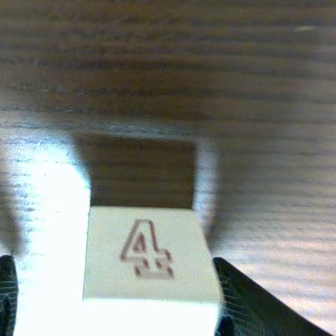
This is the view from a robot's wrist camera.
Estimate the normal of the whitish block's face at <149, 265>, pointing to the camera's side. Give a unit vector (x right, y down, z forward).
[0.16, -0.82, -0.54]
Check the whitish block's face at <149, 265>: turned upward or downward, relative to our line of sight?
Up.
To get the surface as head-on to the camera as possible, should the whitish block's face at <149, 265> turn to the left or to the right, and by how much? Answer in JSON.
{"turn": "left", "degrees": 10}
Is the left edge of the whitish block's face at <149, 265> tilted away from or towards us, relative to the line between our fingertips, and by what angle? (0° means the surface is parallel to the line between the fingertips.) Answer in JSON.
{"direction": "towards", "degrees": 3}
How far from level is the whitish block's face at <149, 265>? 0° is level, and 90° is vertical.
90 deg.
